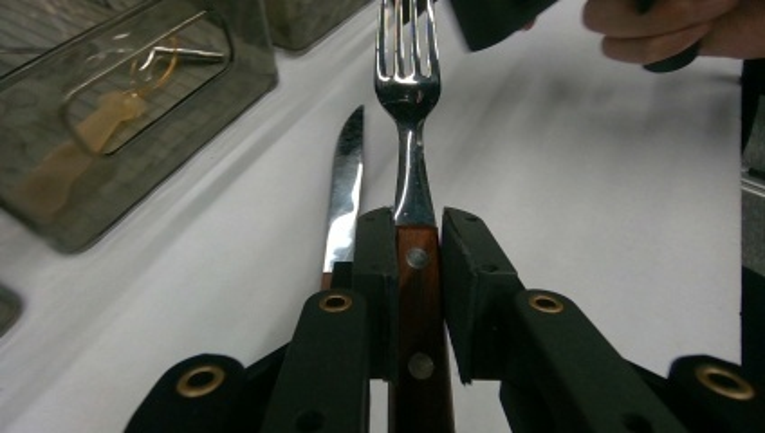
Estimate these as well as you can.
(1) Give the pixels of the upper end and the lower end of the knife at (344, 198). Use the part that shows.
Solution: (356, 106) and (331, 288)
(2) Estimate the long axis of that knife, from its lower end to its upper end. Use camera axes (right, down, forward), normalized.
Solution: x=0.06, y=-0.86, z=0.51
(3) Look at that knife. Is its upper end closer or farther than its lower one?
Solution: Farther
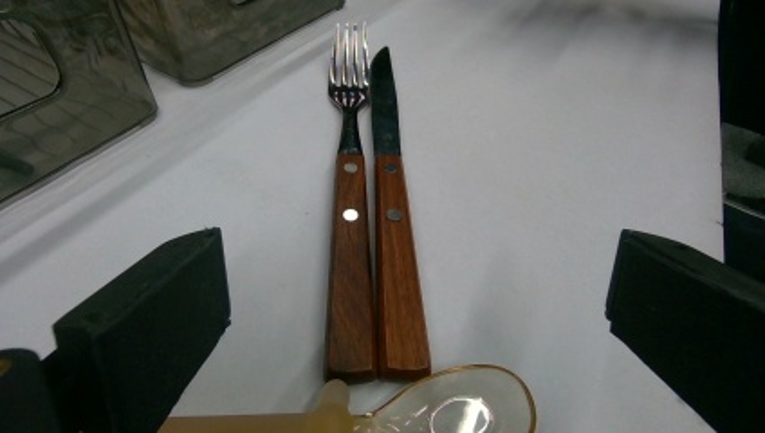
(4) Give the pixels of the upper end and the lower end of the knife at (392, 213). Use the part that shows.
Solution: (380, 48) and (404, 378)
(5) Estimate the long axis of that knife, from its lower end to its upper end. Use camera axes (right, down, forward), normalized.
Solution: x=-0.04, y=-0.74, z=0.67
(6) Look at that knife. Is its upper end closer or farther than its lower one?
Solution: Farther
